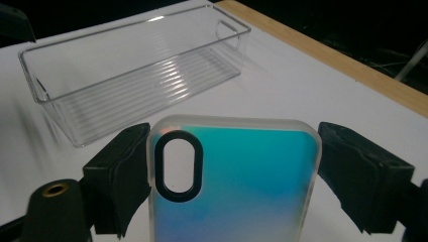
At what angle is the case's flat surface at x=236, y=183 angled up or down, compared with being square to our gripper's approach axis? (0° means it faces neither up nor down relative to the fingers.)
Up by 1°.
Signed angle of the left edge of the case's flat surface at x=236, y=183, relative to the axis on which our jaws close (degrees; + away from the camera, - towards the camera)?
-2
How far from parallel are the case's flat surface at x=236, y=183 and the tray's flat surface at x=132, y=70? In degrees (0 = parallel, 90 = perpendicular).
57°.
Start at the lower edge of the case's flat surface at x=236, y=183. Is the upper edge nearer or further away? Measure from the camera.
Nearer.
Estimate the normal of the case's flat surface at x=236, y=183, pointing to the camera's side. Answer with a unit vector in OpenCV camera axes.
[0.04, 0.29, -0.96]
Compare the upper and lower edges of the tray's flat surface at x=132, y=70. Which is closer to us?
Lower.
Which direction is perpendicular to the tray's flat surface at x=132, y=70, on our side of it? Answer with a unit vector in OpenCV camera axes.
[0.07, -0.65, -0.76]
